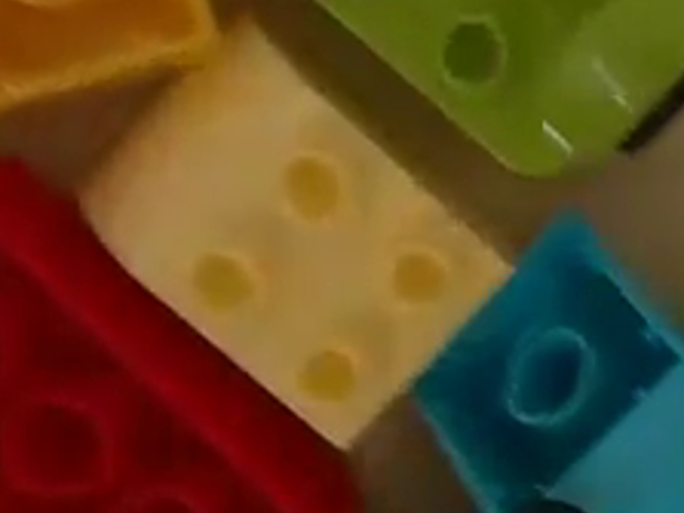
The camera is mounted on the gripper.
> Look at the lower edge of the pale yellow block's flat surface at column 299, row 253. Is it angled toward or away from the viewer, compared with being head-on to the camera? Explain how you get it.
Normal (right, down, forward): x=-0.18, y=0.14, z=-0.97
Result: away
